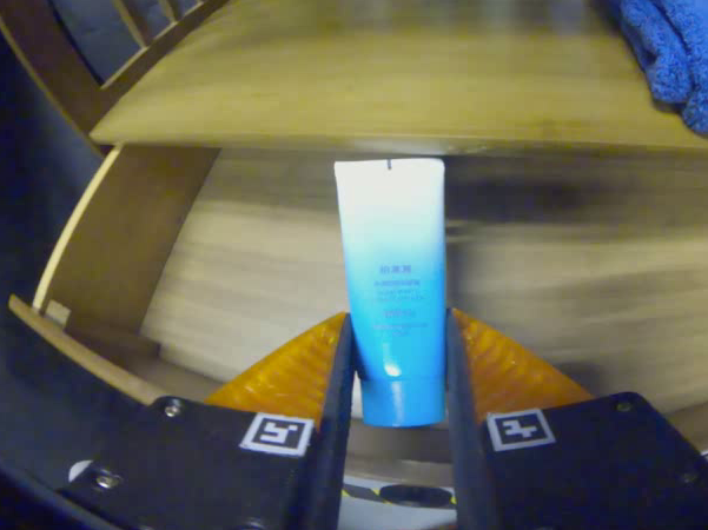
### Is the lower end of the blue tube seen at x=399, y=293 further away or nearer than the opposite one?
further away

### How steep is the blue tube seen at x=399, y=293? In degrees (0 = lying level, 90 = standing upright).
26 degrees

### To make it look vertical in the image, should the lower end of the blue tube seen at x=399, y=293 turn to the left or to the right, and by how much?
turn it left by 3 degrees

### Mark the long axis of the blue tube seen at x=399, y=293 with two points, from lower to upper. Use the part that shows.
x=407, y=426 and x=392, y=159

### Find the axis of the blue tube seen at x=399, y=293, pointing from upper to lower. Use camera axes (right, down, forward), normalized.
[0.04, 1.00, 0.09]

